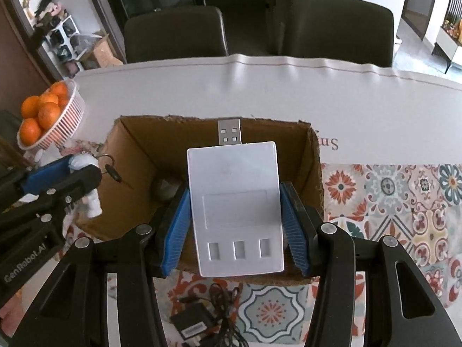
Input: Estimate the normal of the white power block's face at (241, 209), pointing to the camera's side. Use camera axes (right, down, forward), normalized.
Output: (-0.07, 0.01, -1.00)
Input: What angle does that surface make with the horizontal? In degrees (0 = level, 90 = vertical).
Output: 27°.
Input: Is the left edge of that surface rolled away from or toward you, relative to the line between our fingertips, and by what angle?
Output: 3° away.
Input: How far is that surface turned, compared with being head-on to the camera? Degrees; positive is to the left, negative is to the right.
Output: 1
